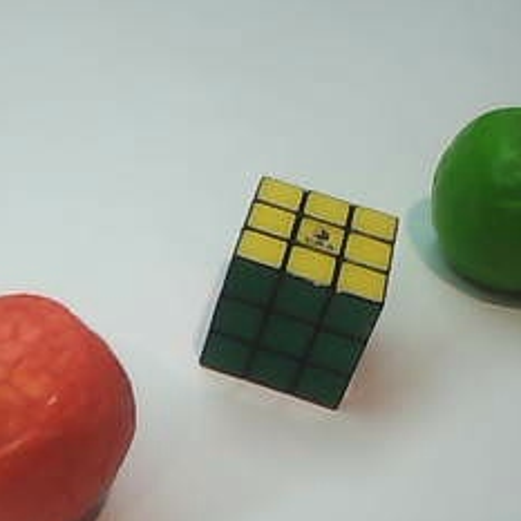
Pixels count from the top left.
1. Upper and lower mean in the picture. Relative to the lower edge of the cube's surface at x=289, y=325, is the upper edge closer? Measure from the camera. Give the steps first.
Normal (right, down, forward): [-0.22, 0.55, -0.80]
Result: Yes
